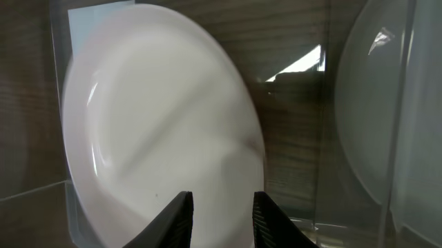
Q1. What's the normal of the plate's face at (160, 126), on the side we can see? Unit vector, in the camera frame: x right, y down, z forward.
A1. x=-0.27, y=0.12, z=-0.95

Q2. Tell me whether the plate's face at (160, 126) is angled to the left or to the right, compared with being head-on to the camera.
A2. left

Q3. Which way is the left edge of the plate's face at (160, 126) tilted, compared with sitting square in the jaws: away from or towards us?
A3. away

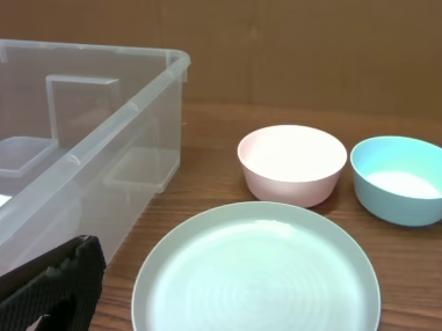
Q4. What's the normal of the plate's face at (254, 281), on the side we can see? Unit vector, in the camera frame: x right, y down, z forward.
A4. x=-0.04, y=-0.83, z=-0.56

